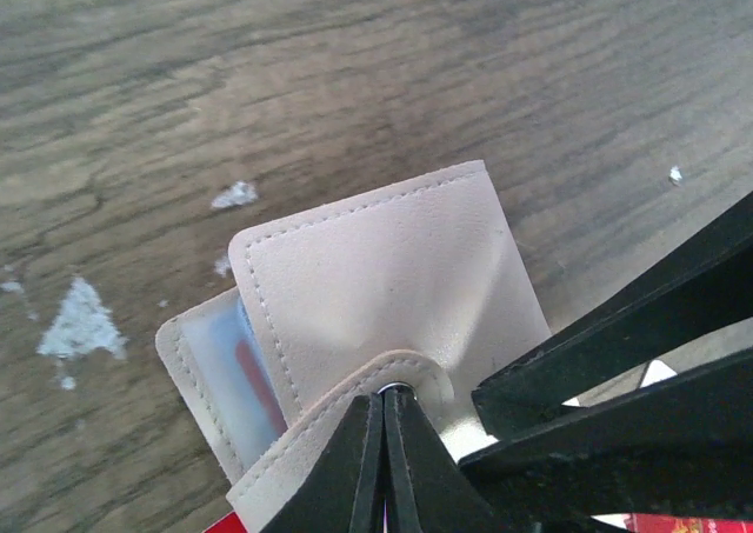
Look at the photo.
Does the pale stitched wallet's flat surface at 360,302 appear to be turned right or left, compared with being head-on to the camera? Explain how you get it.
Normal (right, down, forward): [0.28, -0.10, -0.95]
Result: Right
